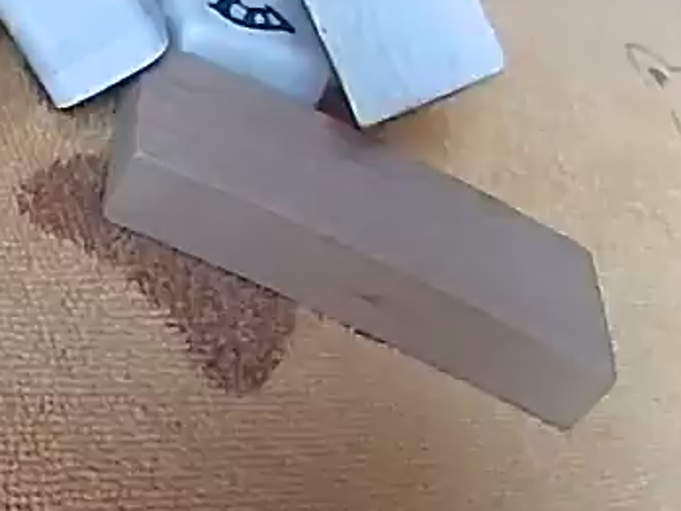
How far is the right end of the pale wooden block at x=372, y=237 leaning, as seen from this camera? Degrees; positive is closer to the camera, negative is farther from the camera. -21
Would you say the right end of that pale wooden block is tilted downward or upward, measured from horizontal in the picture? down
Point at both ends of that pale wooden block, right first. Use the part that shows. x=615, y=375 and x=116, y=116
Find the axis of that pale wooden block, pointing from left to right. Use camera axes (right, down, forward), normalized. (0.87, 0.39, 0.32)
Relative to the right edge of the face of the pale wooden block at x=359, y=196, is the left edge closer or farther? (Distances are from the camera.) closer
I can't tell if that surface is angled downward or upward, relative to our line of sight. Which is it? up
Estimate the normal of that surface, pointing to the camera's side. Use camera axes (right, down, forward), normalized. (0.50, -0.62, -0.61)
